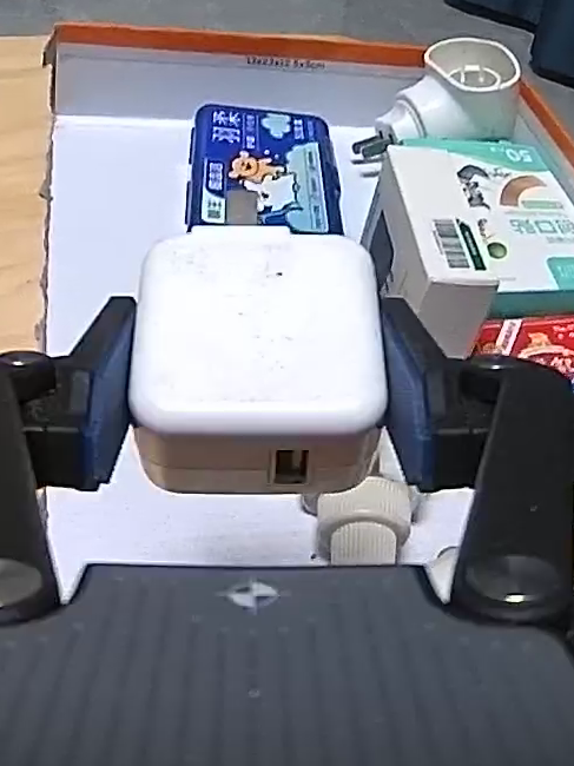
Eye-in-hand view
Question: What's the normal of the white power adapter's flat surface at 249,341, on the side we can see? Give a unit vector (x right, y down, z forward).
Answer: [0.00, -0.55, -0.84]

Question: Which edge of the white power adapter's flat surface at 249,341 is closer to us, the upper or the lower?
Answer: Lower.

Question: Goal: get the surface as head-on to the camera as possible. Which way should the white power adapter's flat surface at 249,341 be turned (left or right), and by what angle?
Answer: Turn it 2 deg right.

